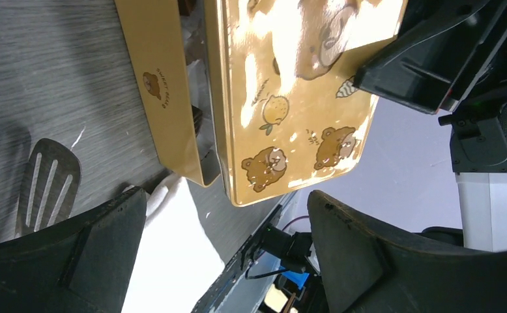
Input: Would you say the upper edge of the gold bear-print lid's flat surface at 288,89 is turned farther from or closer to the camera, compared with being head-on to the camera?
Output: closer to the camera
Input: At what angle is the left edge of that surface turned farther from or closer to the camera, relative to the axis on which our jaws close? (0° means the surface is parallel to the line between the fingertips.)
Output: 22 degrees closer to the camera
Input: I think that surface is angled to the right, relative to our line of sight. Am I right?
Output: yes
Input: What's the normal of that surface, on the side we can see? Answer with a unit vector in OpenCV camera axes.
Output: [0.43, 0.57, -0.70]
